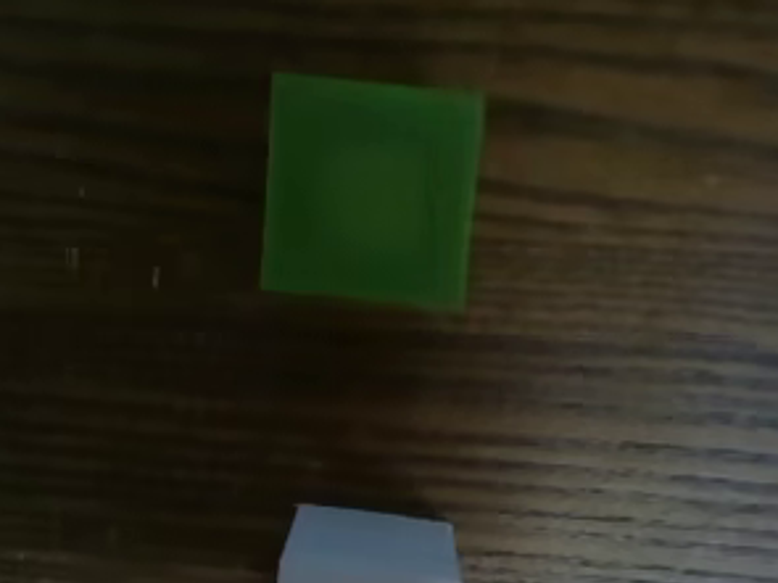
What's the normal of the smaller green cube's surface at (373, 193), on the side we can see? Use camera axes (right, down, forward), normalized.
(-0.02, 0.02, -1.00)
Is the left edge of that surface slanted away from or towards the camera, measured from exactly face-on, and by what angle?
Away by 2 degrees.
